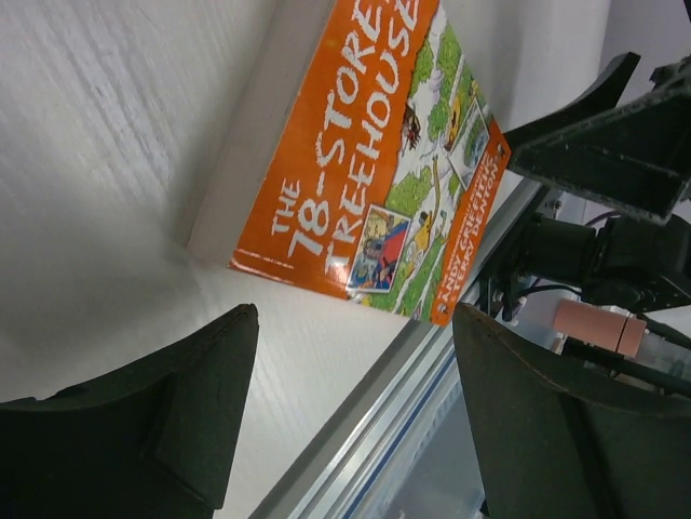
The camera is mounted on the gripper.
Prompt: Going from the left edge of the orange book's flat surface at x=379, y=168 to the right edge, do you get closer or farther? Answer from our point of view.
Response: Farther

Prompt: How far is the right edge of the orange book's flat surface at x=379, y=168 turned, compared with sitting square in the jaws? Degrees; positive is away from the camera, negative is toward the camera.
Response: 52

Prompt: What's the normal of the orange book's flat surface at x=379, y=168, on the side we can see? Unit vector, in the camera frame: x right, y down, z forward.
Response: x=0.77, y=0.26, z=-0.58

